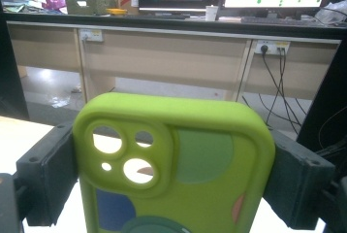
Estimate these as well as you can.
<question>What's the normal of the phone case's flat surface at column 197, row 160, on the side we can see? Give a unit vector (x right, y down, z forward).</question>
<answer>(-0.01, 0.30, -0.96)</answer>
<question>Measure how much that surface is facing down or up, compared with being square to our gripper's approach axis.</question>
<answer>0 degrees</answer>
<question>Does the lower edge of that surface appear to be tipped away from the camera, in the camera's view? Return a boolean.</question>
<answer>True</answer>
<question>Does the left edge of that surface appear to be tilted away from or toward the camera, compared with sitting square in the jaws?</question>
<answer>Away</answer>
